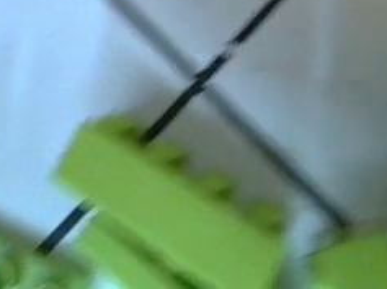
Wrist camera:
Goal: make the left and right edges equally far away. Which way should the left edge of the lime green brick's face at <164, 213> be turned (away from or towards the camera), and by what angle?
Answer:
Turn it towards the camera by 12°.
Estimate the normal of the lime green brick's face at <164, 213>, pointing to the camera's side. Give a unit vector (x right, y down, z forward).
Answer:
(-0.17, -0.03, -0.99)
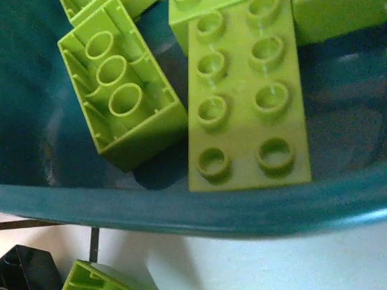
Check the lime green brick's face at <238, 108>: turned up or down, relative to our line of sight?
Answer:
Up.
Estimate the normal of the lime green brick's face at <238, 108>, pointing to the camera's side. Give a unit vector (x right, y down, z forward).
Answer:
(-0.31, -0.42, -0.85)
